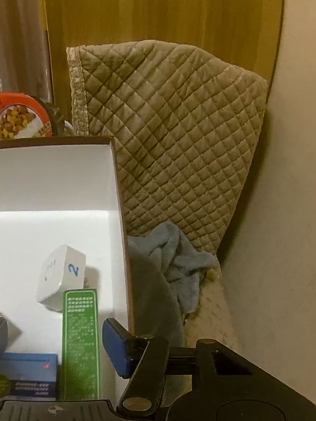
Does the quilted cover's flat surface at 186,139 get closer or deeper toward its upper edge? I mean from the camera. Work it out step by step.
Normal (right, down, forward): x=0.21, y=0.58, z=-0.79
Result: closer

